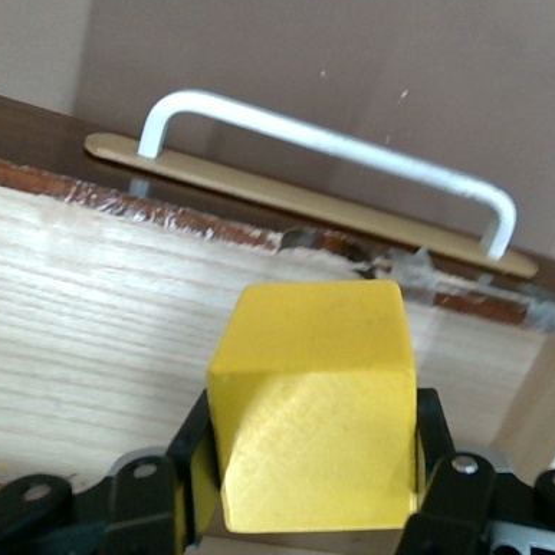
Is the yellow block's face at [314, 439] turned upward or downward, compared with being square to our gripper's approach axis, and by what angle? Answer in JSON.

{"direction": "down", "degrees": 8}

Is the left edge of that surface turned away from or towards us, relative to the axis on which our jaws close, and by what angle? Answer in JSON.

{"direction": "away", "degrees": 1}

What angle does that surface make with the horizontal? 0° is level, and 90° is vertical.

13°

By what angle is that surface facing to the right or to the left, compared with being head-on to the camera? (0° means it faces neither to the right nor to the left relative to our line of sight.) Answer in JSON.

{"direction": "left", "degrees": 5}

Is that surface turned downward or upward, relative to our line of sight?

Down

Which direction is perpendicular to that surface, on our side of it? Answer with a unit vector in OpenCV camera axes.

x=-0.14, y=0.36, z=-0.92

